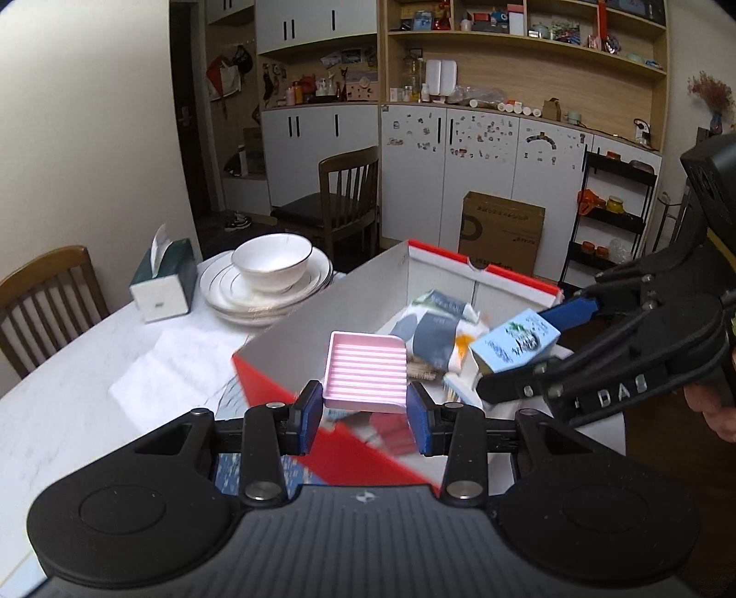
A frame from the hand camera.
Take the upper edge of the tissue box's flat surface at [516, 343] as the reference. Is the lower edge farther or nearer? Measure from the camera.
Nearer
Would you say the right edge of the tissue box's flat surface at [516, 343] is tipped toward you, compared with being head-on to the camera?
No
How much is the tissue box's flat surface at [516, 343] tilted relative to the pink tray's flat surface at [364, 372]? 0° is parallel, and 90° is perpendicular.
6 deg
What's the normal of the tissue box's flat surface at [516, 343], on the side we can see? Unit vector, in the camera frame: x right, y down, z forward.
(0.08, -0.77, -0.64)
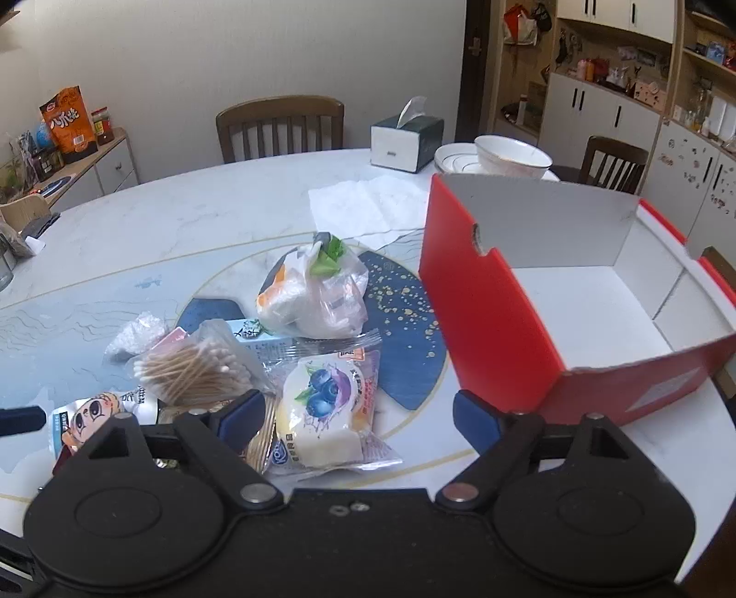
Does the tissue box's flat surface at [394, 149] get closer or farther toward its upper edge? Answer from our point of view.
Closer
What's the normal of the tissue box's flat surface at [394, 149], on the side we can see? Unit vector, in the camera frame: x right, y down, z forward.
(-0.45, 0.60, -0.66)
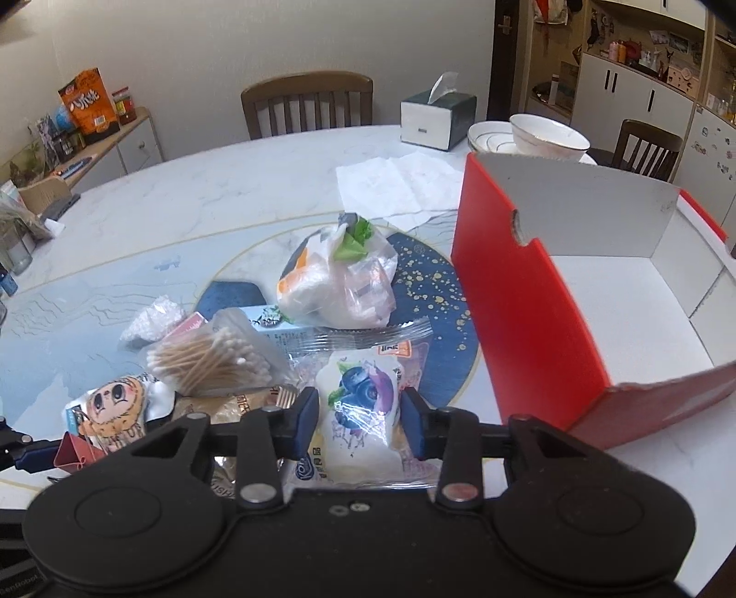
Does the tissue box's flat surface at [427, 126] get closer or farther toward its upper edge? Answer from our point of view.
Closer
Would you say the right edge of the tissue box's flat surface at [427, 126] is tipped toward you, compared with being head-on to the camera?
Yes
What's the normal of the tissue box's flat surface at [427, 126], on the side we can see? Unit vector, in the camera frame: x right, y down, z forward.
(-0.51, 0.64, -0.57)
